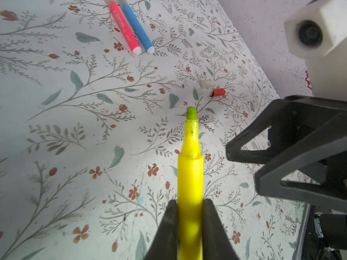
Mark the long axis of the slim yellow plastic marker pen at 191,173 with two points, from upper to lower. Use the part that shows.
192,106 and 189,259

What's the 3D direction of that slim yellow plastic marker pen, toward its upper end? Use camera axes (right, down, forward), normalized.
x=0.02, y=-1.00, z=0.03

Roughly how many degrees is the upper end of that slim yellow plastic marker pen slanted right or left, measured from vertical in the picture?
1 degree right

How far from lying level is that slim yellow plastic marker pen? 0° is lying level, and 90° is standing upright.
20 degrees

